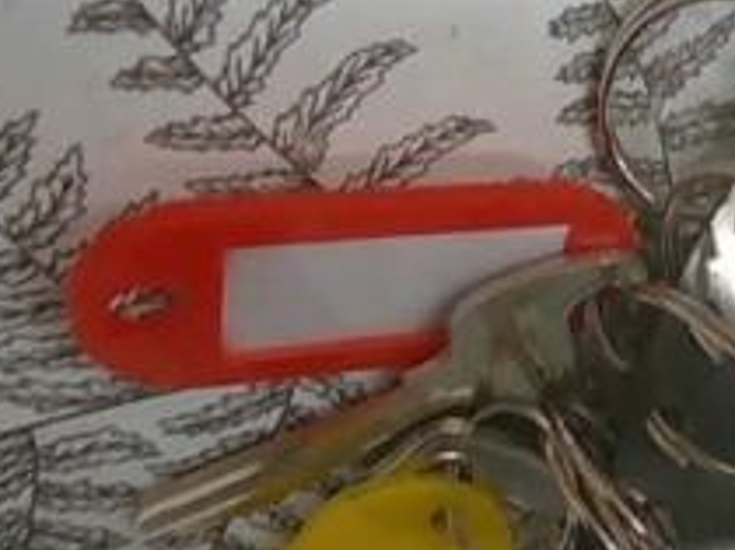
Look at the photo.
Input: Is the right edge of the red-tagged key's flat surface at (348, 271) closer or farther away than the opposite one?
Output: Farther away
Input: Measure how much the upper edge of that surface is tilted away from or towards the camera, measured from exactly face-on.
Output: 36 degrees towards
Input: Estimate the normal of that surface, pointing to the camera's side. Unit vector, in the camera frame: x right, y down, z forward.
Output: x=0.18, y=0.58, z=-0.79
